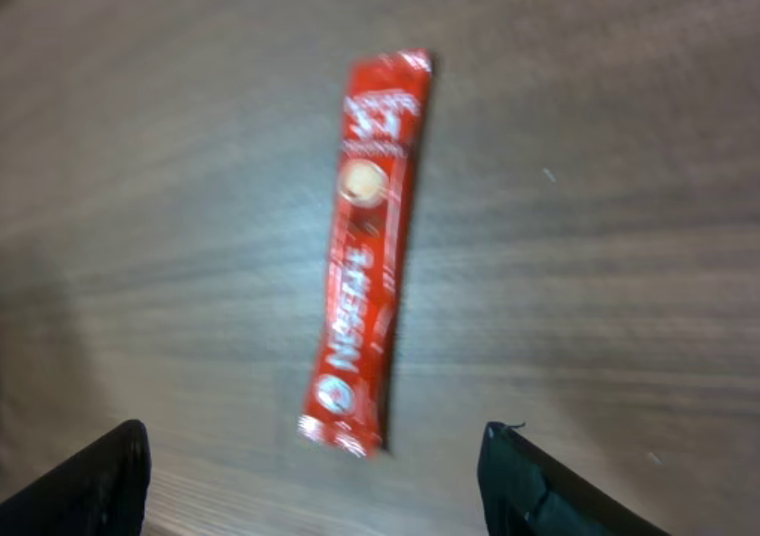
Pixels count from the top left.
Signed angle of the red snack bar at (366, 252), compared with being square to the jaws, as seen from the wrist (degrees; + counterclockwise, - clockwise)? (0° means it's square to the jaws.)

-8

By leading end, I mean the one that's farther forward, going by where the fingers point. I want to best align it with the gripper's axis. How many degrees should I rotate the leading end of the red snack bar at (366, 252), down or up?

turn it down by 66°

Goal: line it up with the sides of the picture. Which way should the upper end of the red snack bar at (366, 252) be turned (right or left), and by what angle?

turn it left by 8°

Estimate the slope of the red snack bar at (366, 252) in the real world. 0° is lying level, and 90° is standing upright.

2°

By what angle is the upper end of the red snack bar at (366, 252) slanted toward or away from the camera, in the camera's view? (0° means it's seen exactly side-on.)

away by 2°

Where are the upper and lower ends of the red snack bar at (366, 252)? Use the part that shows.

(394, 47) and (338, 451)

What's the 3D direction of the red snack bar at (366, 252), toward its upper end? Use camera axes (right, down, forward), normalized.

(0.14, -0.99, 0.01)

